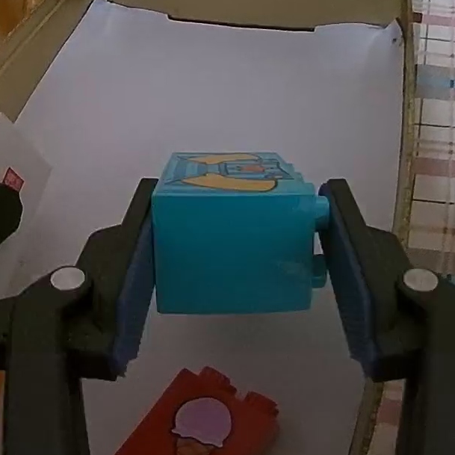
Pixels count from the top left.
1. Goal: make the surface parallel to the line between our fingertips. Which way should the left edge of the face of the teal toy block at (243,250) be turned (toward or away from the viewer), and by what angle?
Turn it away from the viewer by 1°.
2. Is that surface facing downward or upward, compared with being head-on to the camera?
Down.
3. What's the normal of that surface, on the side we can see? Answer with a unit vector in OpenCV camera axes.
x=-0.01, y=0.32, z=-0.95
